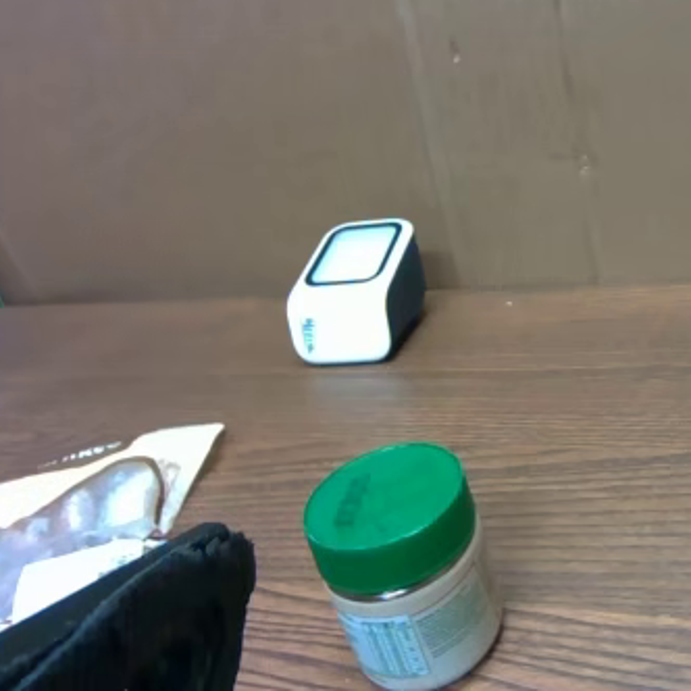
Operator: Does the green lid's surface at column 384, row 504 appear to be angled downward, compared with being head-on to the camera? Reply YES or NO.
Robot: NO
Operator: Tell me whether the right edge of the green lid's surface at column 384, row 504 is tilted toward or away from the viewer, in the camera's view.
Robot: toward
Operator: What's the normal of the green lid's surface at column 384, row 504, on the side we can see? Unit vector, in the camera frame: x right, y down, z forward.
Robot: x=-0.28, y=-0.87, z=-0.40
